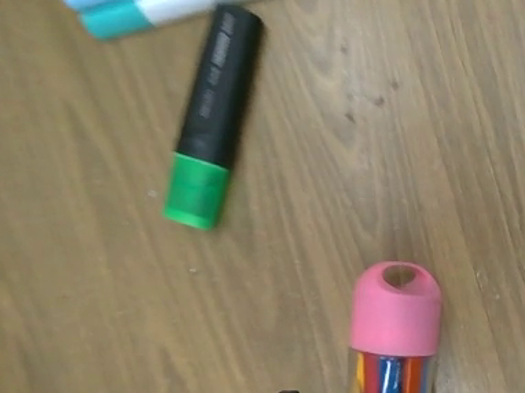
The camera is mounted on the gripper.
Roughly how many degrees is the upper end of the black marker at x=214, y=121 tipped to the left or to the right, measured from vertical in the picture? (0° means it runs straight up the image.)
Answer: to the right by 14 deg
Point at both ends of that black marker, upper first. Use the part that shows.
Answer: x=241, y=8 and x=189, y=225
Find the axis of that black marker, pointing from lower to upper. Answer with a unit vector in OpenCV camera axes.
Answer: (0.27, -0.96, 0.02)
